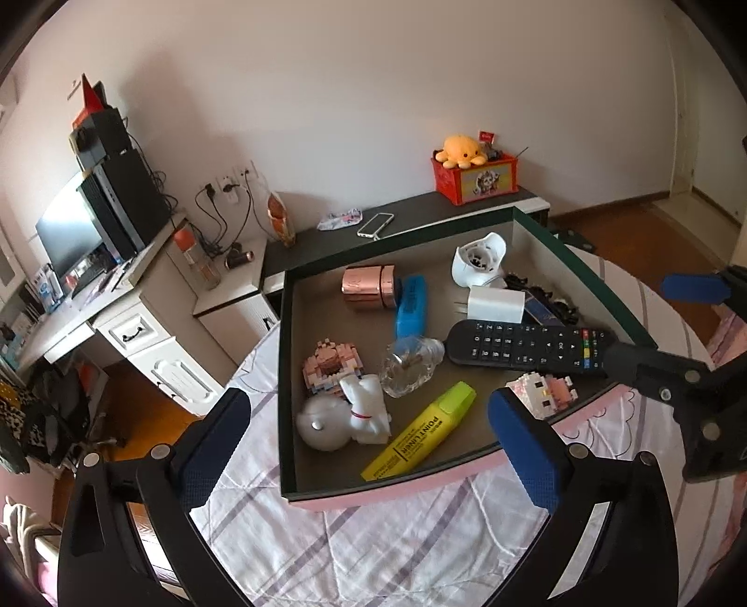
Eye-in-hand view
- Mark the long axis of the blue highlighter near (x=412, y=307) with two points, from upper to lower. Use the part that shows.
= (x=416, y=274) and (x=408, y=340)
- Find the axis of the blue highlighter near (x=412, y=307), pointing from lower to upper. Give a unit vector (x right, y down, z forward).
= x=0.18, y=-0.64, z=0.75
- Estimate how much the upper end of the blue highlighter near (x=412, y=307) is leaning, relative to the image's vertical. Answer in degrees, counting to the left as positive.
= -7
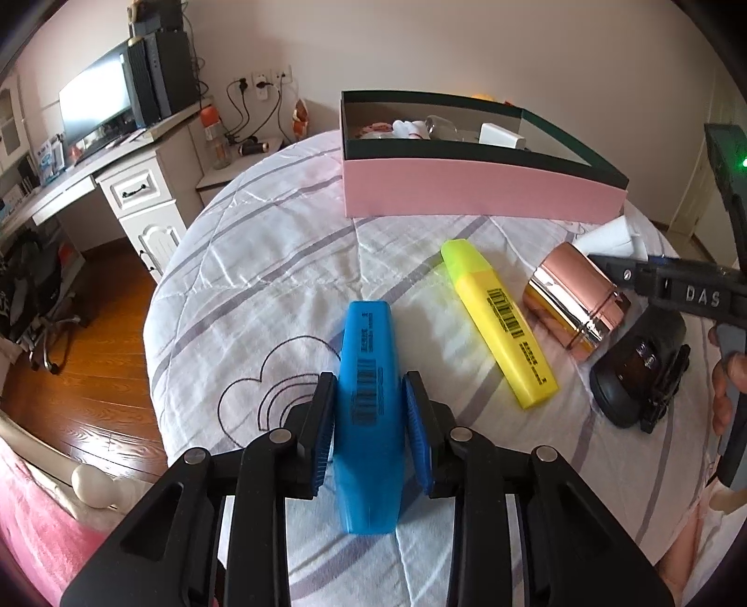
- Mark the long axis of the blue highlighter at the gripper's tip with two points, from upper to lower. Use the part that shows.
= (x=370, y=300) and (x=365, y=534)
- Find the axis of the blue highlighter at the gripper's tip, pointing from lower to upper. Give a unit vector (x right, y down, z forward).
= x=0.00, y=-0.75, z=0.66
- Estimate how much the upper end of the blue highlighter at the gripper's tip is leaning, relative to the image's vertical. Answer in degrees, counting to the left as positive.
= -1
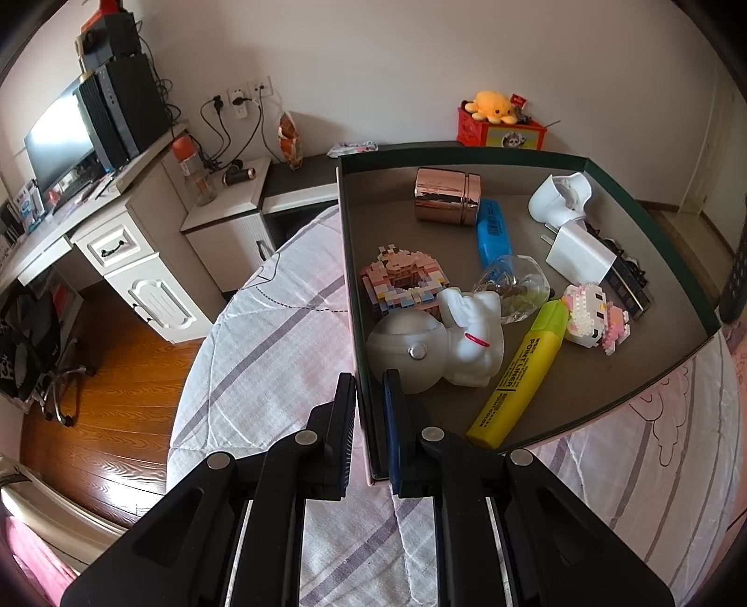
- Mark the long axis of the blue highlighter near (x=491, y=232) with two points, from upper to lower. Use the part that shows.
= (x=487, y=197) and (x=494, y=268)
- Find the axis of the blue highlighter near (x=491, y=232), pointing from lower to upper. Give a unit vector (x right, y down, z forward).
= x=0.25, y=-0.76, z=0.60
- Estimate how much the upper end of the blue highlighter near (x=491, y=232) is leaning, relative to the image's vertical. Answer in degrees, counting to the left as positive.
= 6
